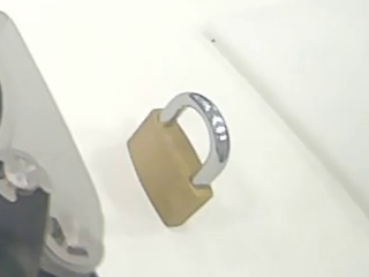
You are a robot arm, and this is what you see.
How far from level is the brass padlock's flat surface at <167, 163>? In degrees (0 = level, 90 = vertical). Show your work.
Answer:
Normal (right, down, forward): [-0.79, 0.09, -0.60]
Up: [0.41, -0.50, -0.76]
Result: 85°
